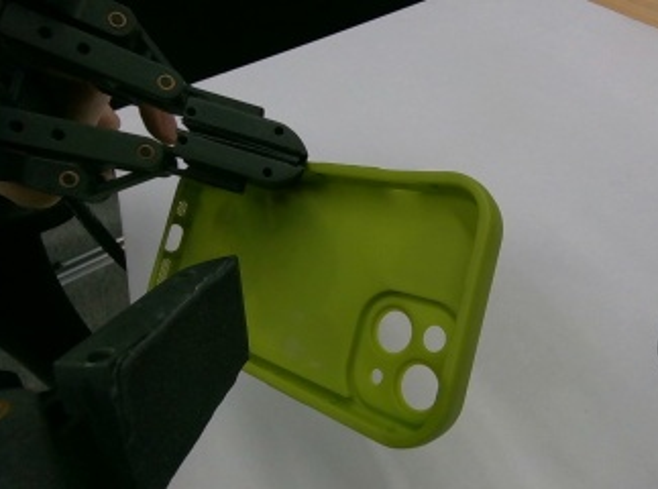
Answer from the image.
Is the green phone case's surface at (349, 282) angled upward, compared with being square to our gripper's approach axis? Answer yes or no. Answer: yes
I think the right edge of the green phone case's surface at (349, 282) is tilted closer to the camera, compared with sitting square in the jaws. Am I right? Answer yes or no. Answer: yes
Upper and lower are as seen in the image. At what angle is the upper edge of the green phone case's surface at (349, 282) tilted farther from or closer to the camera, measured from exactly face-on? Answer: farther from the camera by 8 degrees
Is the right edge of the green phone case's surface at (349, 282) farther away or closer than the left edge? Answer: closer
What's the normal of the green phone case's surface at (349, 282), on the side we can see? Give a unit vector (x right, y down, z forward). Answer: x=-0.66, y=-0.17, z=-0.73
